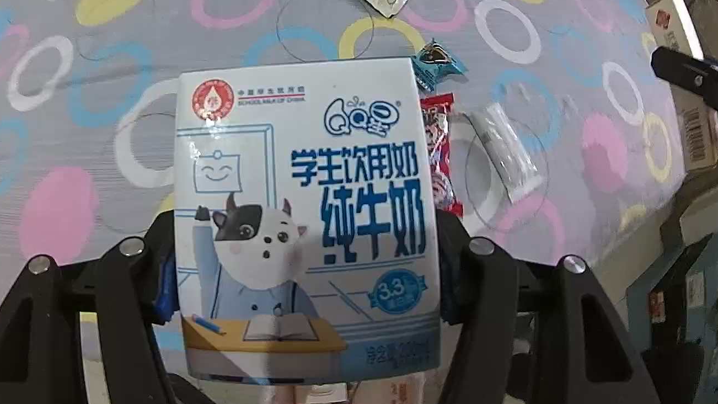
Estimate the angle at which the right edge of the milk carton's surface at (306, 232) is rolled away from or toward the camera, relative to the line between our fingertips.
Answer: 1° toward
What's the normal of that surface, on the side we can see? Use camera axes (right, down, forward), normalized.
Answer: x=0.15, y=-0.03, z=-0.99
